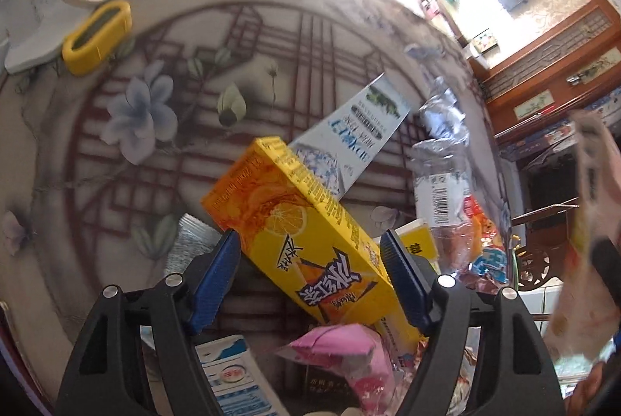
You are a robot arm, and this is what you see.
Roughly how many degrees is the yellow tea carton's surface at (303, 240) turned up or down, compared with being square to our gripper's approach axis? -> up by 4°
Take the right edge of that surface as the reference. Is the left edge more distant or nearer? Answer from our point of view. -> more distant
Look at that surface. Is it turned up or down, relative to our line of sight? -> down
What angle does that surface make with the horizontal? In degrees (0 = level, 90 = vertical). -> 46°
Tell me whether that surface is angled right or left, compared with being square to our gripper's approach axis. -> left
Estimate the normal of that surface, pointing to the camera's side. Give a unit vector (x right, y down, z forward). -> (-0.19, 0.34, -0.92)
